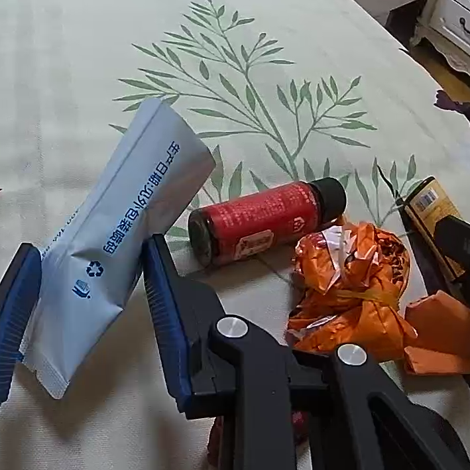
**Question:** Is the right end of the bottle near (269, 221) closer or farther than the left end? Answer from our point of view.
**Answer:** Farther

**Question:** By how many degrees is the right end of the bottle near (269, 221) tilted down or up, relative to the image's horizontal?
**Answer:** 18° up

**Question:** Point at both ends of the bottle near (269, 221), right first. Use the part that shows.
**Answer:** (345, 195) and (190, 244)

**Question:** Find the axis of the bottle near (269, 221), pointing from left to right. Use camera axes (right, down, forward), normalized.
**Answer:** x=0.87, y=-0.24, z=0.44

